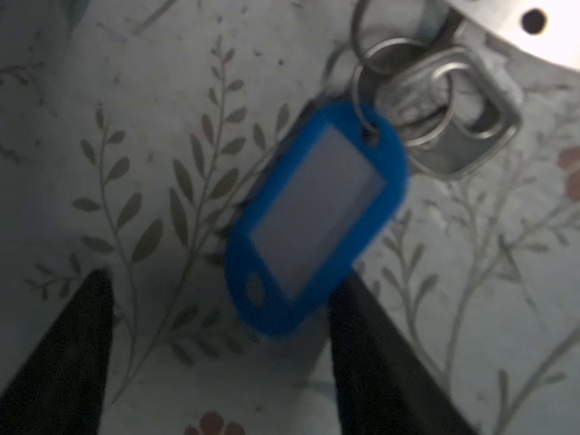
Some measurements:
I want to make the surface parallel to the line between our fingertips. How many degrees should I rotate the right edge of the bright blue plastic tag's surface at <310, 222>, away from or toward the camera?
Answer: turn it 41° away from the camera
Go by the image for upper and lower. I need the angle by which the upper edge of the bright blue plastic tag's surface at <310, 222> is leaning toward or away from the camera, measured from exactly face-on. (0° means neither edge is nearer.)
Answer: 9° toward the camera
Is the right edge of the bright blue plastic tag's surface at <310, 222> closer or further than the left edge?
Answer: closer
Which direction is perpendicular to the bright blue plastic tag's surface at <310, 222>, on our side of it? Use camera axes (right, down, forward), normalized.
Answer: x=-0.53, y=0.12, z=-0.84
